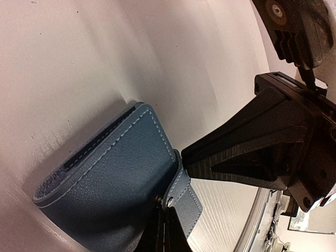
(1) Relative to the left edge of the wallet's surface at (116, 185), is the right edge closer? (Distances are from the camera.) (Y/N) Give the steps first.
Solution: Normal (right, down, forward): (0.72, 0.02, -0.70)
Result: N
